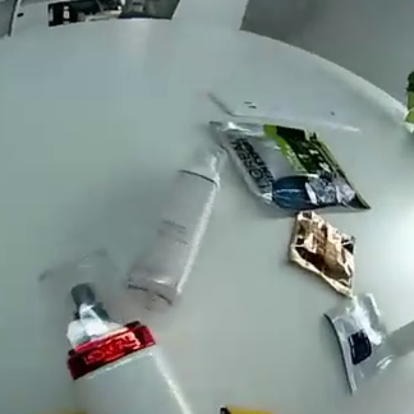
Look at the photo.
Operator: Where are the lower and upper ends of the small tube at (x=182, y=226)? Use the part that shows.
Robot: (x=149, y=309) and (x=214, y=145)
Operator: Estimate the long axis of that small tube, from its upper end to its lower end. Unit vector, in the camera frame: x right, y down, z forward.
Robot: x=-0.26, y=0.72, z=-0.65
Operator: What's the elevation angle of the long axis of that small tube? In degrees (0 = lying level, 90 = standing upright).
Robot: 3°
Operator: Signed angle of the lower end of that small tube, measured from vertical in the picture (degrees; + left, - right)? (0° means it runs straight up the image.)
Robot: 22
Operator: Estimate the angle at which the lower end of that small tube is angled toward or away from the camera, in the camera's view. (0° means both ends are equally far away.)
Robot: 39° toward
